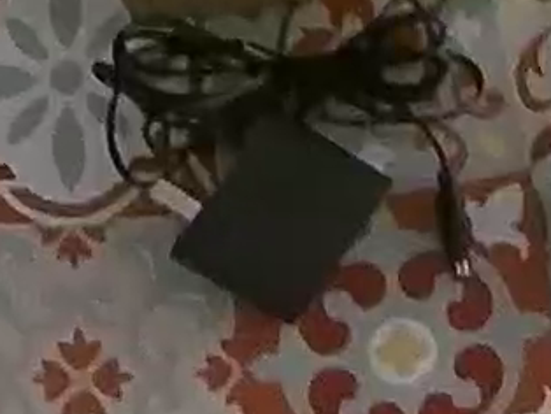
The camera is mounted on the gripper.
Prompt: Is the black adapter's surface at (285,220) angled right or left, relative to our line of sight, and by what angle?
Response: Right by 7 degrees

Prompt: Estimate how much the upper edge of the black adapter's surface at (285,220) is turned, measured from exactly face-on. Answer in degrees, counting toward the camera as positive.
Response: -4

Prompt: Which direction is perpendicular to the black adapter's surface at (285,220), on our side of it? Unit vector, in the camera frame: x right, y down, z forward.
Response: x=0.11, y=-0.08, z=-0.99

